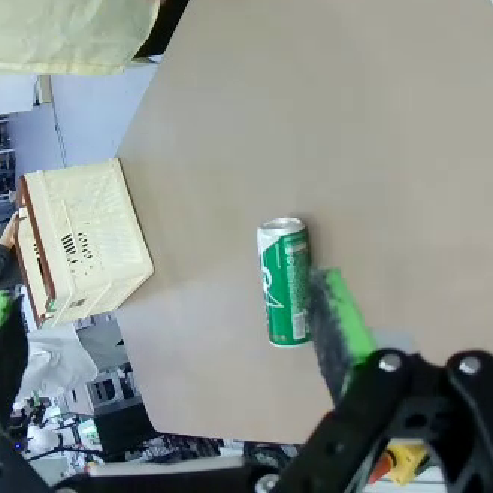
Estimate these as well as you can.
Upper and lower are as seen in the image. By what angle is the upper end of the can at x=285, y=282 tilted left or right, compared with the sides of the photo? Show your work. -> Ends: upper x=283, y=218; lower x=287, y=346
Result: 2 deg left.
